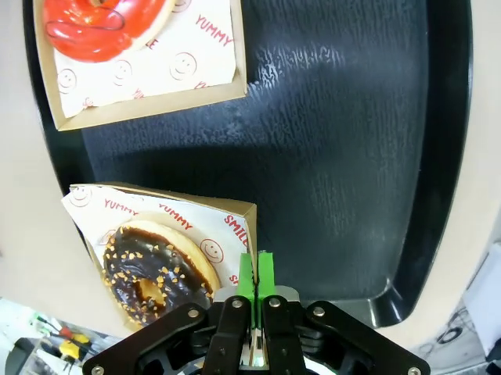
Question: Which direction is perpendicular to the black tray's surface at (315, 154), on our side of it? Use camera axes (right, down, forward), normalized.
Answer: [-0.12, 0.47, -0.88]

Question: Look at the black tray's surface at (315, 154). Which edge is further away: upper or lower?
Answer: lower

